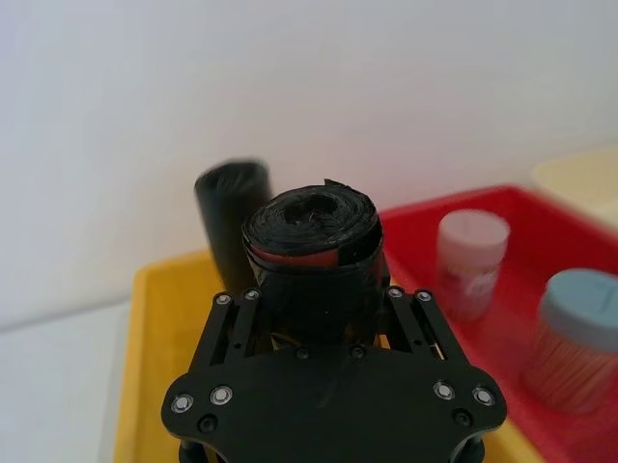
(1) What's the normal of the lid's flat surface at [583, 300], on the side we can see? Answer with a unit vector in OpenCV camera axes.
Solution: [-0.15, -0.84, -0.51]
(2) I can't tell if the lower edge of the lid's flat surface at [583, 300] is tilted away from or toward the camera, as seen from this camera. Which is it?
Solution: toward
